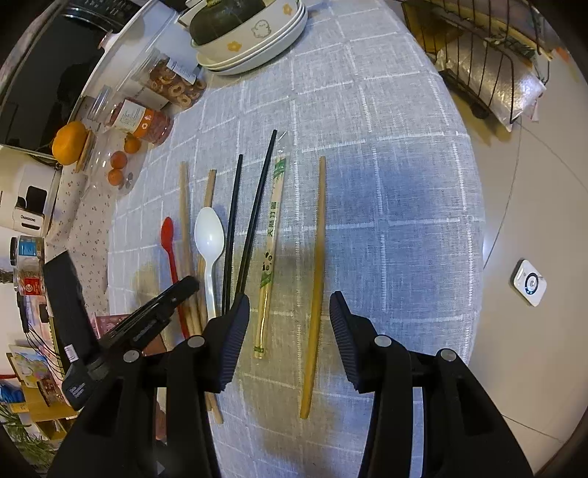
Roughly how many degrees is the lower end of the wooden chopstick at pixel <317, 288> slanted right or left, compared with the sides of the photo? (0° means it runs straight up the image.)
4° left
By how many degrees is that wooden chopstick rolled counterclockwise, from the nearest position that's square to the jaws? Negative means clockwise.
-4
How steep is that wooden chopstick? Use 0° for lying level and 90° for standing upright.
1°
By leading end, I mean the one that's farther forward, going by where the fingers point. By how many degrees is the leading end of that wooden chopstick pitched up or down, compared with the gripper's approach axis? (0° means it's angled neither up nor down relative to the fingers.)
71° up
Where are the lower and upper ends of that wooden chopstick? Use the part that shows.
<304, 418> and <323, 156>
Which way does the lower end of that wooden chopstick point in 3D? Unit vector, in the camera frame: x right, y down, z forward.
x=-0.06, y=0.99, z=-0.10
